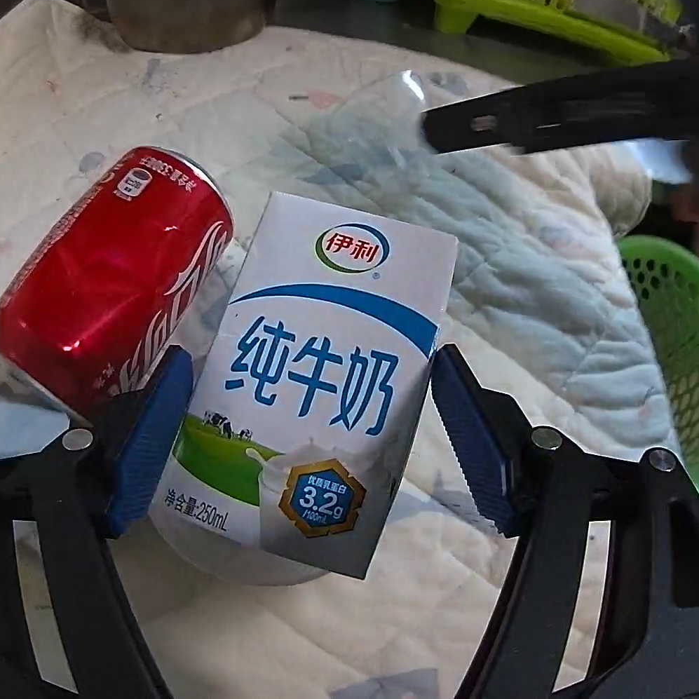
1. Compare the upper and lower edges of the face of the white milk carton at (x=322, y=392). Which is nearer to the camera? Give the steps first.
Normal (right, down, forward): [0.04, -0.24, -0.97]
Result: Lower.
